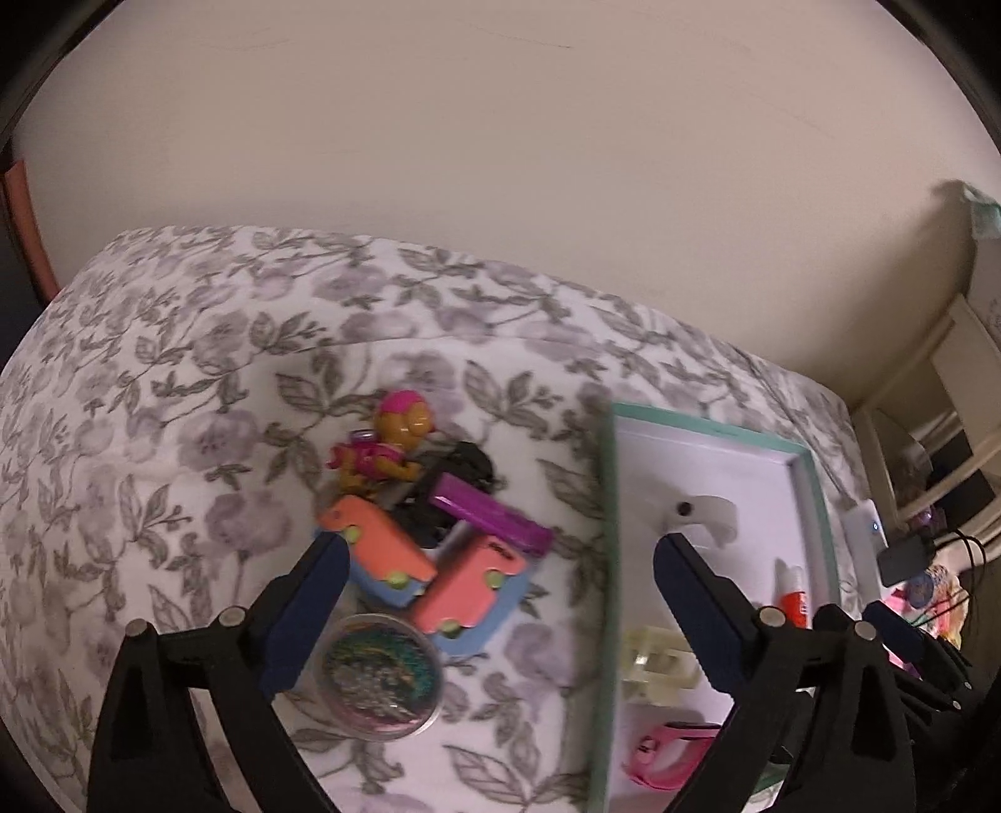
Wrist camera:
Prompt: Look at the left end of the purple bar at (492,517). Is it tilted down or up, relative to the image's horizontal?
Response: up

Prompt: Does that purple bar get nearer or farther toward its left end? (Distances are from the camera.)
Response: nearer

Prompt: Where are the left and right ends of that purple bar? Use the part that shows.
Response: (436,485) and (550,548)

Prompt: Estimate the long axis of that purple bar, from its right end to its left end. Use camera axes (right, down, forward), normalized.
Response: x=-0.80, y=-0.54, z=-0.26

